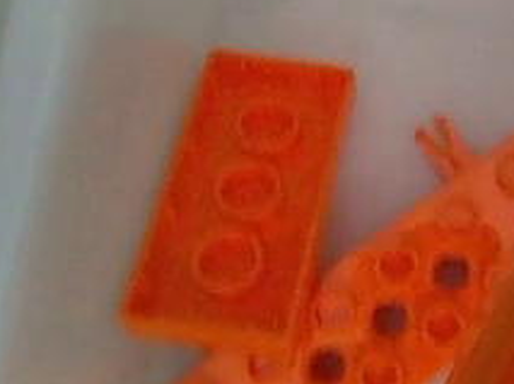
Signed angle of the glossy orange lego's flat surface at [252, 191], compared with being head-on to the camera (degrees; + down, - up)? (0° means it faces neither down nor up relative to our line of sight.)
-23
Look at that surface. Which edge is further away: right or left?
left
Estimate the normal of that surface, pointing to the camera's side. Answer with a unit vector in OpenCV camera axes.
x=-0.15, y=-0.39, z=-0.91
